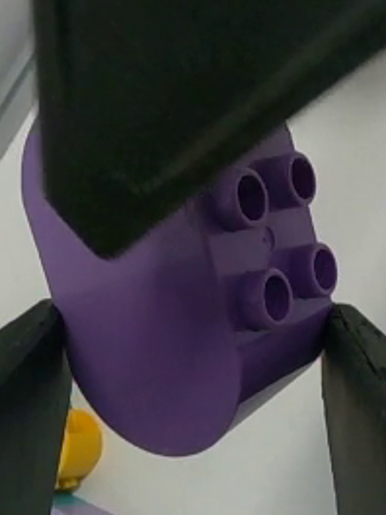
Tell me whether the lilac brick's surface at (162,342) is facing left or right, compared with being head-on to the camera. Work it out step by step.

Normal (right, down, forward): [-0.57, 0.32, -0.76]
Result: left

